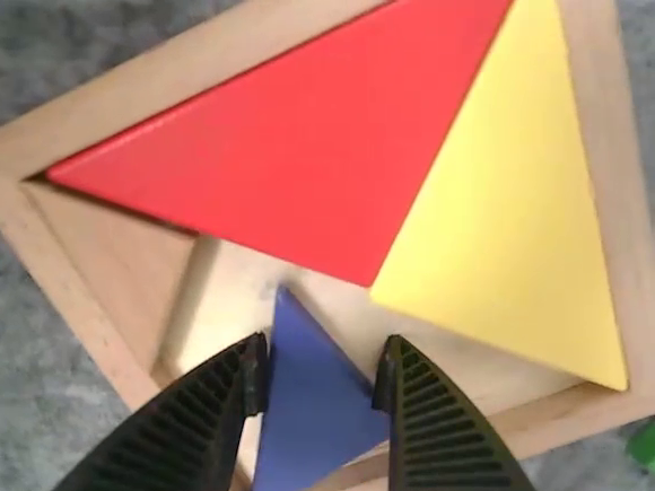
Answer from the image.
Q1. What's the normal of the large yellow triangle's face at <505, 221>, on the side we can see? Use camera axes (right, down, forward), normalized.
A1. (0.14, 0.31, -0.94)

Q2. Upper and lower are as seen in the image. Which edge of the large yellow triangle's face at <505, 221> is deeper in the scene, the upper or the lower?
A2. the lower edge

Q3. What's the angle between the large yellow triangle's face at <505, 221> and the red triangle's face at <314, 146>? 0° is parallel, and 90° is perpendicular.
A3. 1 deg

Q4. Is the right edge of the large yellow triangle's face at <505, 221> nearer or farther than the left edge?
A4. farther

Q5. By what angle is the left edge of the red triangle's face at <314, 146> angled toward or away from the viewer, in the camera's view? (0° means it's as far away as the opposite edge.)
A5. 6 deg toward the viewer

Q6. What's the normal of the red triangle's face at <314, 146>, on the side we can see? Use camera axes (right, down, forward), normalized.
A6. (0.13, 0.32, -0.94)

